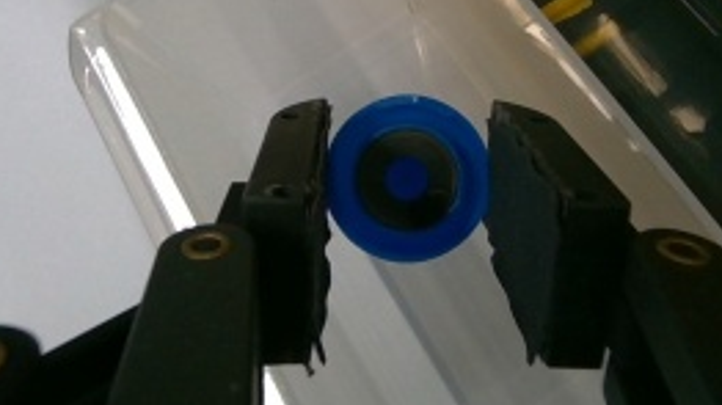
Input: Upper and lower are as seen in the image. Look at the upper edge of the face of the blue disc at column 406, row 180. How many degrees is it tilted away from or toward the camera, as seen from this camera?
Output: Away from the camera by 6°.
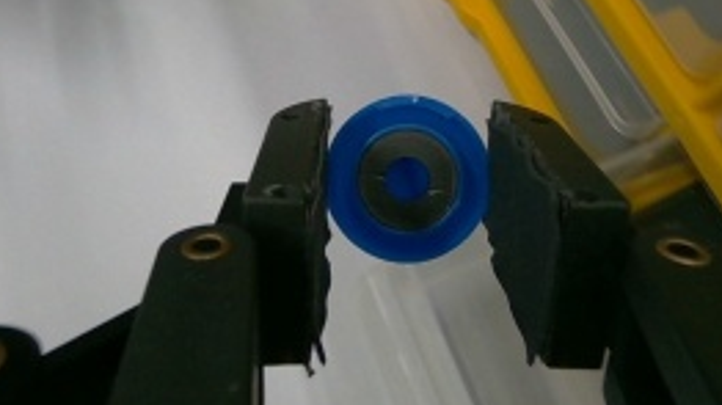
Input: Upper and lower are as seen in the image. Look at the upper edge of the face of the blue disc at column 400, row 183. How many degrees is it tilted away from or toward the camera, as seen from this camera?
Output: Toward the camera by 1°.
